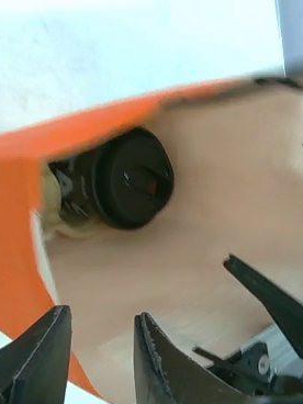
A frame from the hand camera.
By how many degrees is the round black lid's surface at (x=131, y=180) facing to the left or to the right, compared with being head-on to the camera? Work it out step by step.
Normal (right, down, forward): (0.66, 0.02, -0.75)
Result: right by 39 deg
